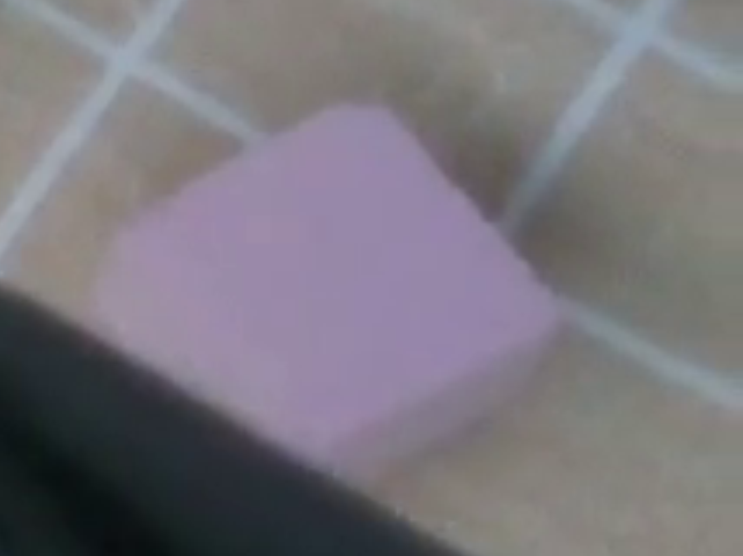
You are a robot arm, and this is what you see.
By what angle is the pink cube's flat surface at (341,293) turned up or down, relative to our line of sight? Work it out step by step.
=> Normal (right, down, forward): x=0.18, y=-0.36, z=-0.91
Result: 21° up
